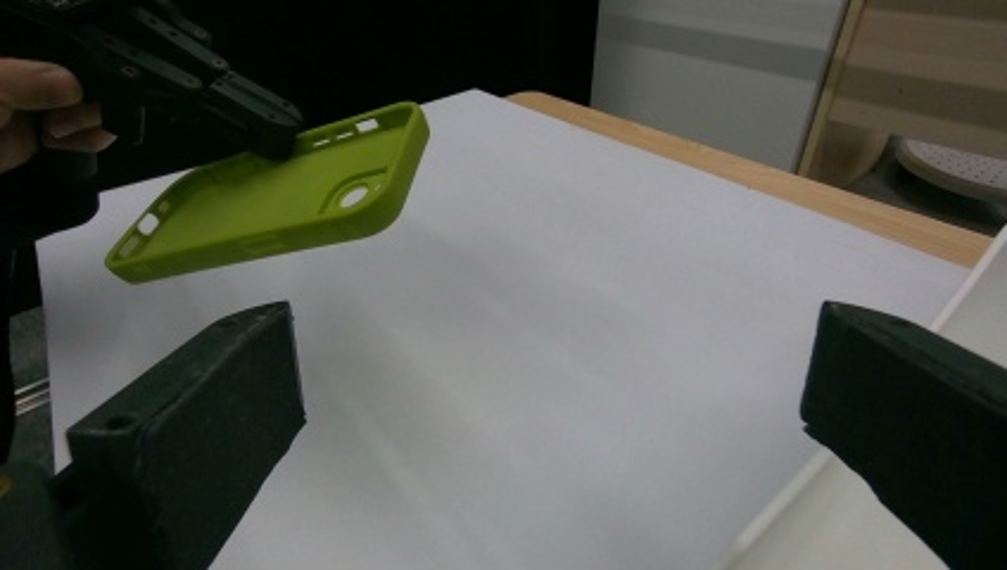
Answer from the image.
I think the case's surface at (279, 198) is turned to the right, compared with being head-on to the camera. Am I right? no
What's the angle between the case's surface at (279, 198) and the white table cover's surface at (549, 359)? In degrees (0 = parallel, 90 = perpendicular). 19 degrees
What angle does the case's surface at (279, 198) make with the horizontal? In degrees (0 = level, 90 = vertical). 19 degrees
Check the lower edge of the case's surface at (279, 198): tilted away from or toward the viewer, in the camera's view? toward
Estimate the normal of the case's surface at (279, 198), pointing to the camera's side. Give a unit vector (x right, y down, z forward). (-0.34, -0.66, -0.67)
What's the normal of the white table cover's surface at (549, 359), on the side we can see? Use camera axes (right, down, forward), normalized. (-0.05, -0.80, -0.60)
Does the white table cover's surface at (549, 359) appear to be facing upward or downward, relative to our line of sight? up
